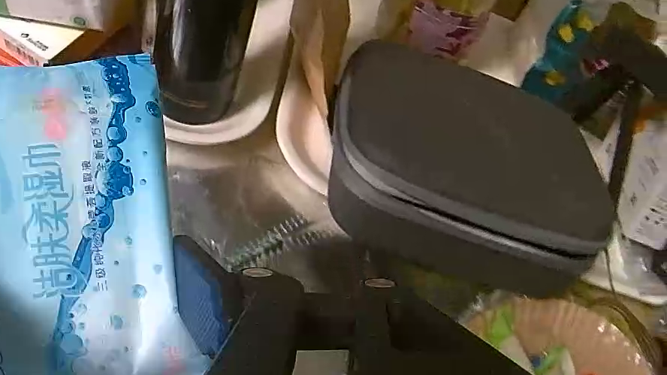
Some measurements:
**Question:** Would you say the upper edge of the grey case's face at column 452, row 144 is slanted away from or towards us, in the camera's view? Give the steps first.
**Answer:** Normal (right, down, forward): x=0.28, y=-0.65, z=-0.71
Result: away from us

